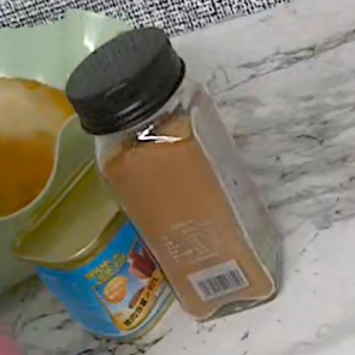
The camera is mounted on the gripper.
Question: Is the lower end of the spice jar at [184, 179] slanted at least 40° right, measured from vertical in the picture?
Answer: No.

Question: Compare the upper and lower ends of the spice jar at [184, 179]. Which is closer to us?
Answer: The upper end.

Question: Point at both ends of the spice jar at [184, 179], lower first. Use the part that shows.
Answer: [252, 310] and [110, 38]

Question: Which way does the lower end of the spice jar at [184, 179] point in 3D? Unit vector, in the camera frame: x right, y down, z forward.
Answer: x=0.44, y=0.79, z=0.43

